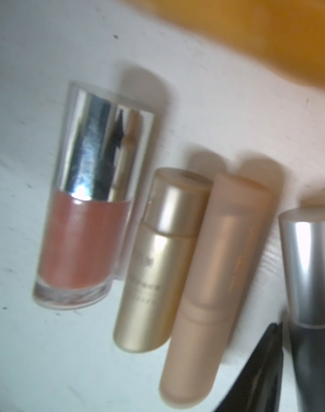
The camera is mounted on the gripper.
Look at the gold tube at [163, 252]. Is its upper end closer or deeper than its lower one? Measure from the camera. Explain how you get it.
Ends: upper [186, 170]; lower [135, 352]
Axis, lower to upper (right, down, forward): x=0.22, y=-0.90, z=-0.38
Result: Closer
